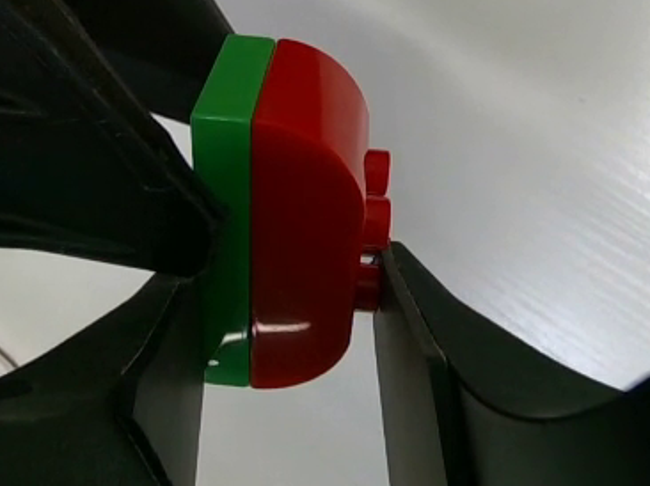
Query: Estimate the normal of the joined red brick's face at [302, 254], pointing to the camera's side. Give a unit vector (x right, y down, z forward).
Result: [0.00, 0.64, -0.77]
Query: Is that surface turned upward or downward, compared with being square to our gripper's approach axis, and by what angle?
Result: up by 16°
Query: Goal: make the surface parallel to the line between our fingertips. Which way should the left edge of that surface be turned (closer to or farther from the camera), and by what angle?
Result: turn it closer to the camera by 2°
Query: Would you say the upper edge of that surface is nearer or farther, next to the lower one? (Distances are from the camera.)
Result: nearer
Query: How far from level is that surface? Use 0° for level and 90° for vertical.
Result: 32°
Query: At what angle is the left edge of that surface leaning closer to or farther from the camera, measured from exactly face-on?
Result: farther by 2°
